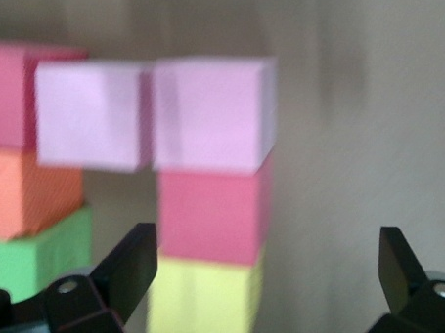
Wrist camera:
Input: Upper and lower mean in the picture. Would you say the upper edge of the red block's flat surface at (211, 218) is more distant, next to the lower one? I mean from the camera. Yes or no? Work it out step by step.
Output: Normal (right, down, forward): x=-0.25, y=0.27, z=-0.93
Result: no
